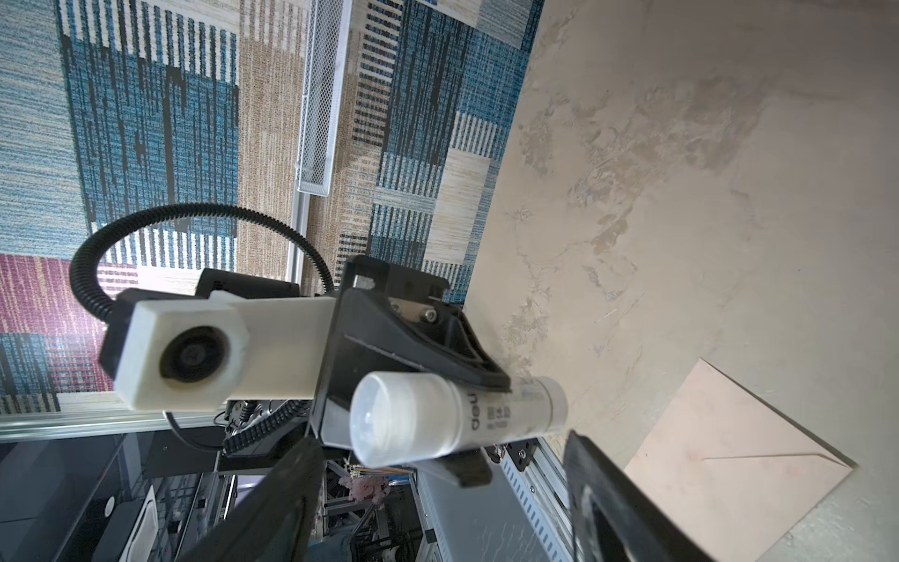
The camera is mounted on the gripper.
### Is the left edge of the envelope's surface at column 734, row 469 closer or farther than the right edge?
Farther.

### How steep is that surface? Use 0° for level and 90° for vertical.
1 deg.

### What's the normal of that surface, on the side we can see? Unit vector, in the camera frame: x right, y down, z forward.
x=-0.91, y=-0.07, z=-0.41

